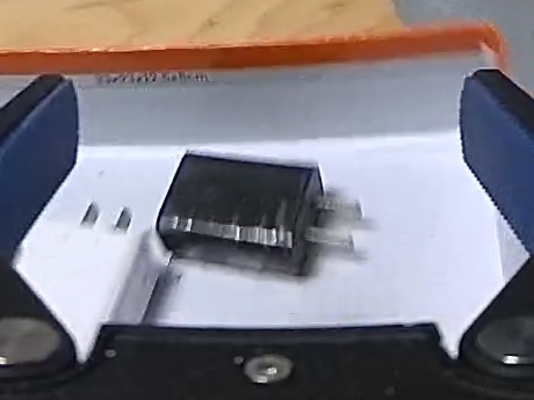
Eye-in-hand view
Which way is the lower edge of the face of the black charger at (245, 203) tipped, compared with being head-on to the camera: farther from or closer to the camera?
Closer
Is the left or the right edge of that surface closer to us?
Right
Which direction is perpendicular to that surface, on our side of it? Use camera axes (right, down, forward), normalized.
[-0.20, -0.50, -0.84]
